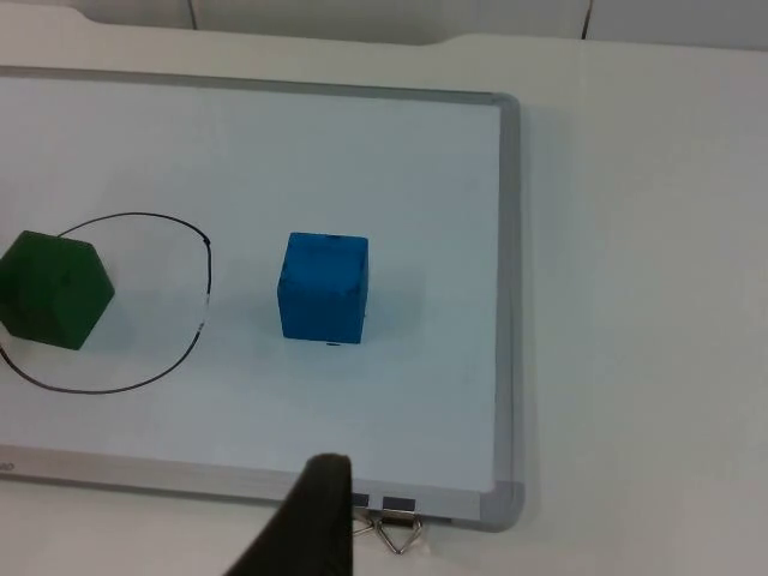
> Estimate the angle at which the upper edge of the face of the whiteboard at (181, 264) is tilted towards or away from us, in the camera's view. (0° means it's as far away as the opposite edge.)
away from us by 44 degrees
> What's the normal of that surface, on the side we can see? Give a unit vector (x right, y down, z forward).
x=-0.01, y=-0.66, z=-0.75
